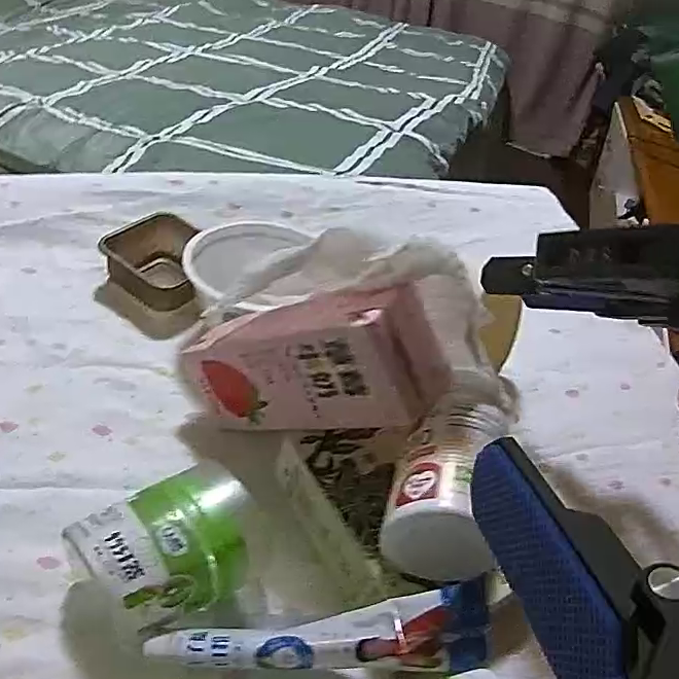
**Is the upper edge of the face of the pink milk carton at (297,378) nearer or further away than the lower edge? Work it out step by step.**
Normal (right, down, forward): (-0.51, 0.51, -0.70)
Result: Nearer

